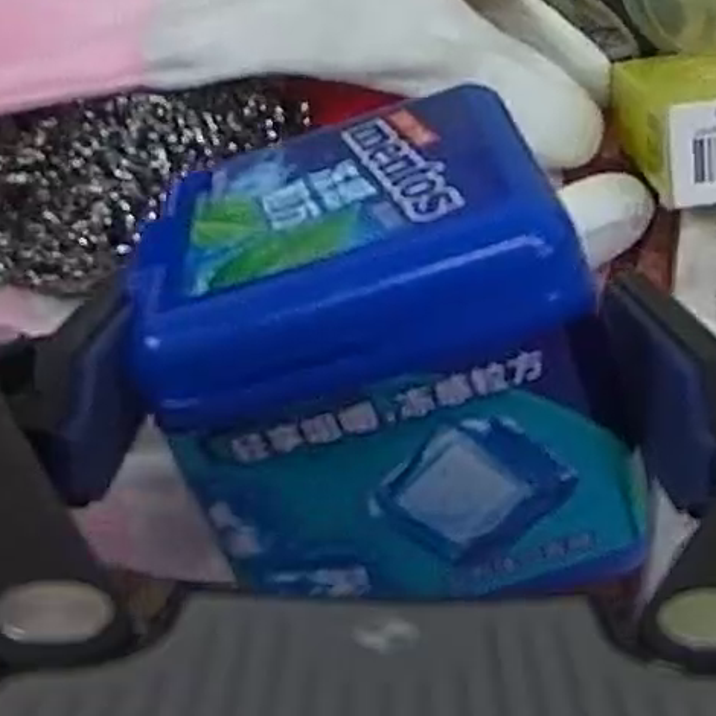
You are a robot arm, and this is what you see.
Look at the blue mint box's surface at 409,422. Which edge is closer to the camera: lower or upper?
the upper edge
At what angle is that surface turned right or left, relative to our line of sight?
4 degrees right
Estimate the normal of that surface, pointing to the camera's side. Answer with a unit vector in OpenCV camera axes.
x=0.02, y=0.49, z=-0.87
